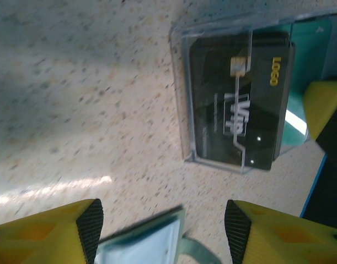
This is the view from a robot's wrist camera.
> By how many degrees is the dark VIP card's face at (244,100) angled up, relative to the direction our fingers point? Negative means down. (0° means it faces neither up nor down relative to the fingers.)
-3
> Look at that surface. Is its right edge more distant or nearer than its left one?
nearer
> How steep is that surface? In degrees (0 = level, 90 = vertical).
66°
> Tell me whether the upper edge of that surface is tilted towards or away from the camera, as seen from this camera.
towards the camera
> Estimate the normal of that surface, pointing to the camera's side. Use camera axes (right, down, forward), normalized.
(-0.46, 0.44, -0.77)
